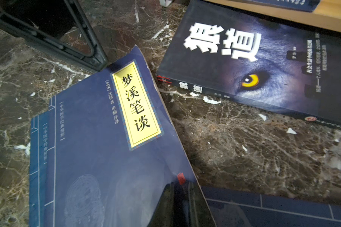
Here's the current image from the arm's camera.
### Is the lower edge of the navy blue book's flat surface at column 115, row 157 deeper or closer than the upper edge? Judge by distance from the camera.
closer

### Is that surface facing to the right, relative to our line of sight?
no

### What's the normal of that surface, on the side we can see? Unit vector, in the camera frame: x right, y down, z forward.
x=-0.26, y=-0.39, z=-0.88

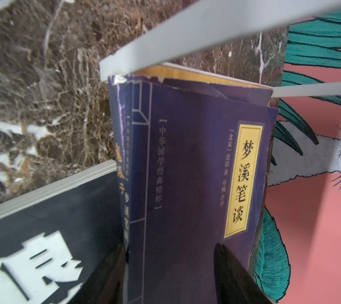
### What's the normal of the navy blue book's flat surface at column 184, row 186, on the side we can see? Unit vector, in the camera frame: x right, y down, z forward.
x=0.56, y=0.16, z=-0.81

